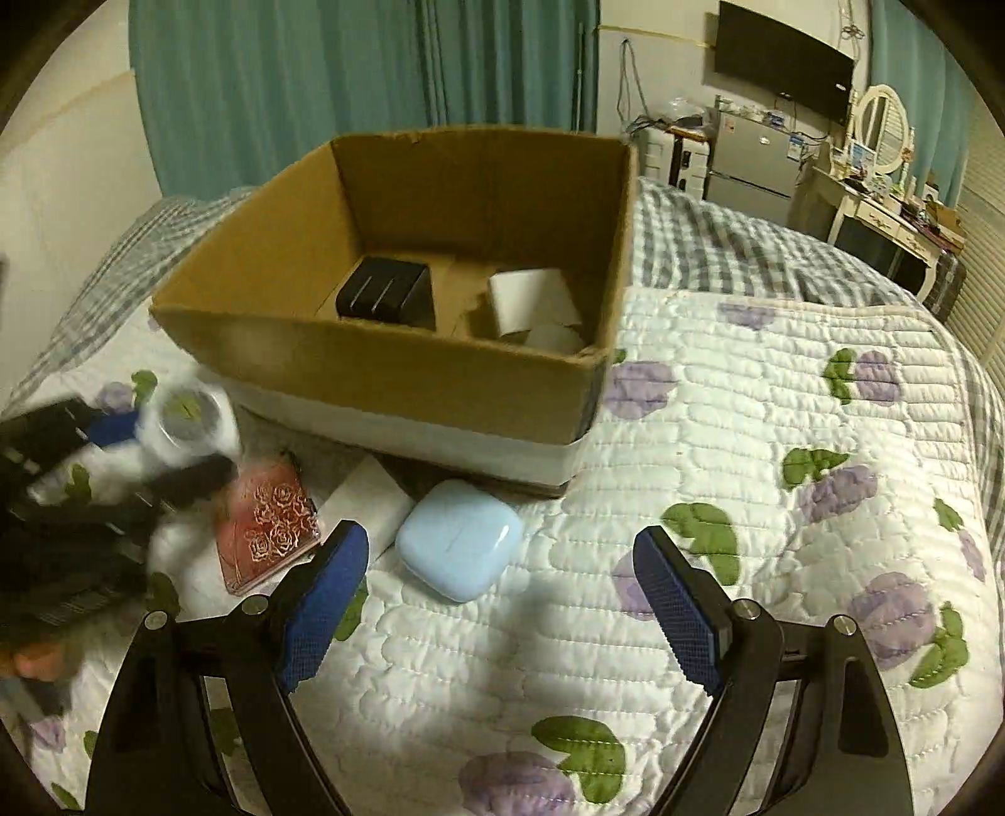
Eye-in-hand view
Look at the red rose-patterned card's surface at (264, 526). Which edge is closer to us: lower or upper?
The lower edge
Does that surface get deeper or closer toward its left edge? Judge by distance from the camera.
Deeper
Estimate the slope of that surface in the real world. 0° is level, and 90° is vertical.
0°
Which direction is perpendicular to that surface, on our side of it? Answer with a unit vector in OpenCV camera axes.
(-0.10, -0.60, -0.79)
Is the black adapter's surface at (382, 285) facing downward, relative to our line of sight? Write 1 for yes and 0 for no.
0
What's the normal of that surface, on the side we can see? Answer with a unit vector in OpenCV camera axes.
(0.04, -0.53, -0.85)
